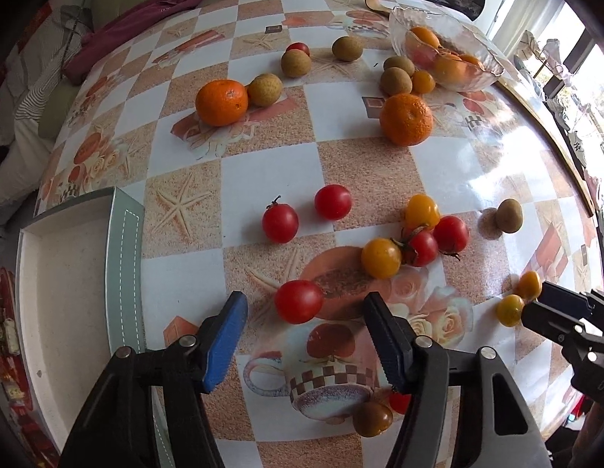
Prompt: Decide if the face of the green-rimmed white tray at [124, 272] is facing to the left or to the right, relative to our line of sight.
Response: right

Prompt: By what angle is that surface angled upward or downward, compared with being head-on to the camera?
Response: up by 4°

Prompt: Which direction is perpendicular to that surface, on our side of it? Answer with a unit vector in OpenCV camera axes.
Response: [0.99, -0.09, 0.06]

